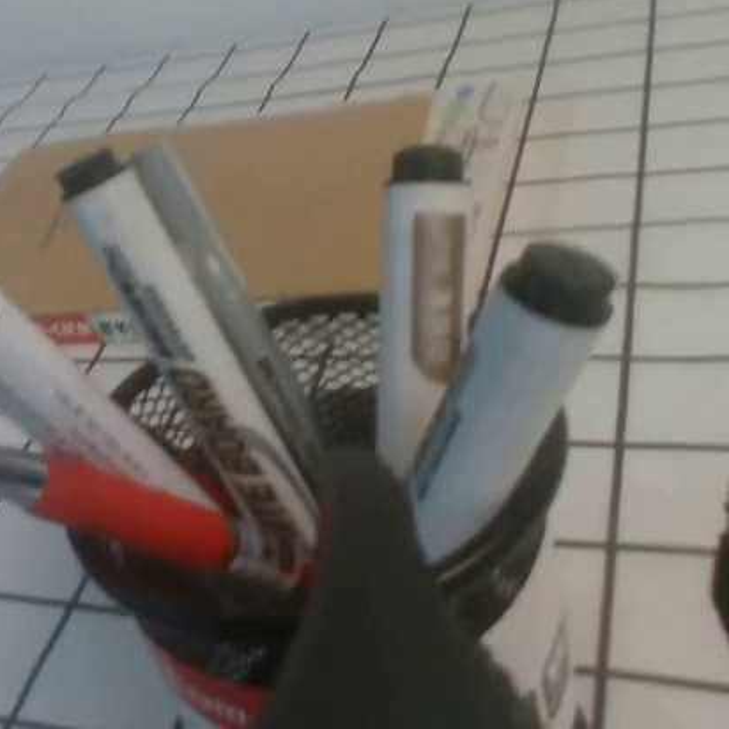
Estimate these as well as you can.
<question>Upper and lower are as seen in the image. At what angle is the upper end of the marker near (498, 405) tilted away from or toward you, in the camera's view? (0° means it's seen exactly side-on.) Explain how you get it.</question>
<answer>Ends: upper (576, 249); lower (423, 557)
Axis, lower to upper (right, down, forward): (0.31, -0.79, -0.52)
Result: toward by 32°</answer>
